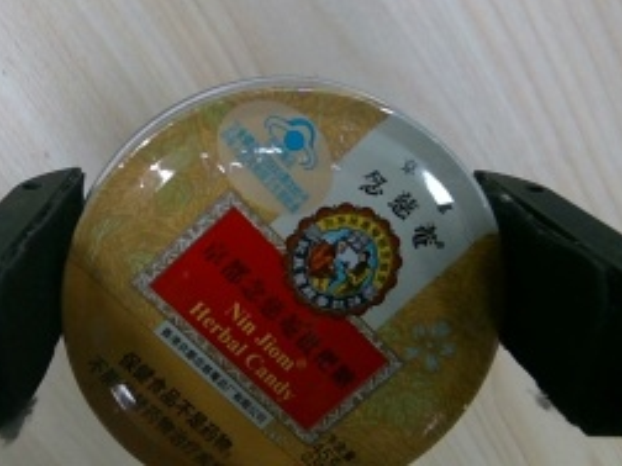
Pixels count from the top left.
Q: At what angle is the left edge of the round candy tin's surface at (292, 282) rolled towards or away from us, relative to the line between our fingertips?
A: 3° towards
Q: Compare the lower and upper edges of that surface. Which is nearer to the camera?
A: upper
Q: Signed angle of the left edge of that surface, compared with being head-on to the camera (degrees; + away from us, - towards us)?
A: -10
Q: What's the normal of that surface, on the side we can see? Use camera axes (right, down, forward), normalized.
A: [0.20, 0.29, -0.94]
